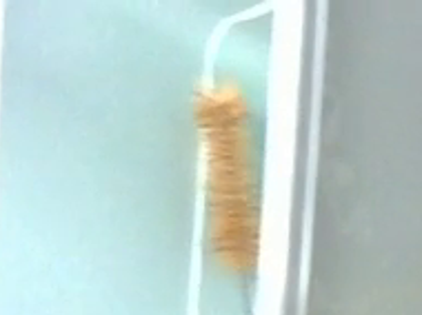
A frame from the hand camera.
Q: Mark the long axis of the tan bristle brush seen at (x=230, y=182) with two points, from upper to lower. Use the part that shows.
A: (x=220, y=85) and (x=238, y=274)
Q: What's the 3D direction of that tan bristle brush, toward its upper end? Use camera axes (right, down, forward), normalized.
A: (-0.05, -0.96, 0.27)
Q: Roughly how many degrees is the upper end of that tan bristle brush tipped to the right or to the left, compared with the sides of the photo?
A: Left by 6 degrees.
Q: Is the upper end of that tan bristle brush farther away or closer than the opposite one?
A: Farther away.
